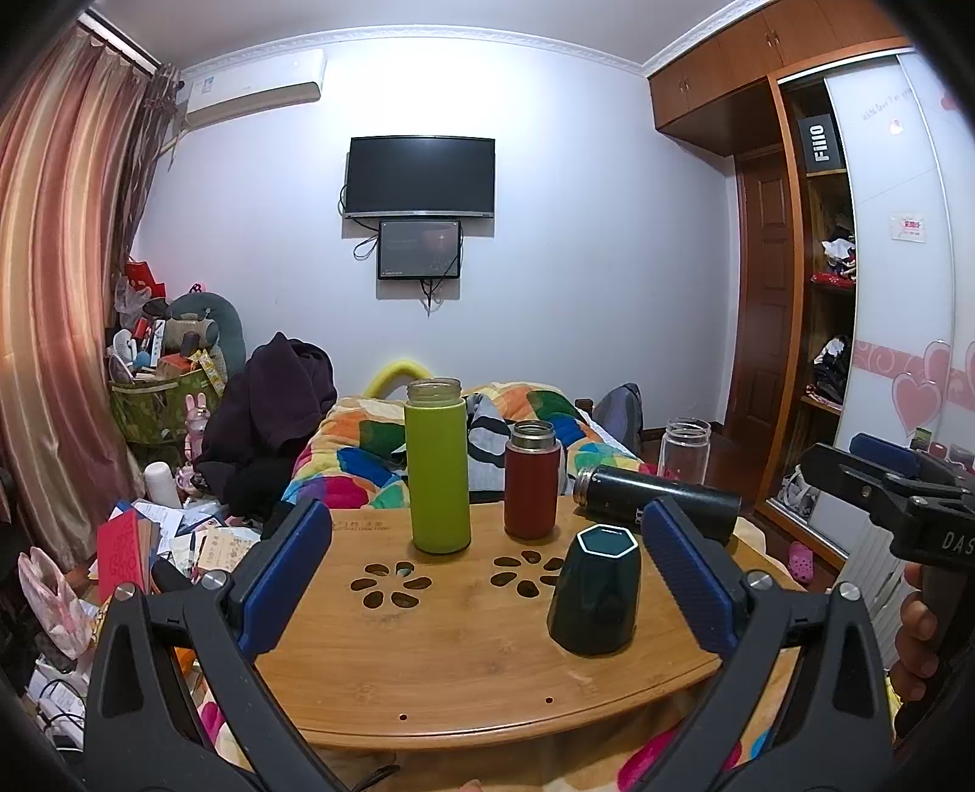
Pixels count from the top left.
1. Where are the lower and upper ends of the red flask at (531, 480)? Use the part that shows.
(528, 540) and (533, 420)
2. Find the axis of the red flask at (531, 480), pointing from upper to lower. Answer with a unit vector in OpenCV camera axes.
x=0.00, y=0.99, z=0.17
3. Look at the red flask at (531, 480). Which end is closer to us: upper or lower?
upper
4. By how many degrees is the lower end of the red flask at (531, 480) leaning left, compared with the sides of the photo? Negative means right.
2
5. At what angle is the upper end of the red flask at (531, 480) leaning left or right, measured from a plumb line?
0 degrees
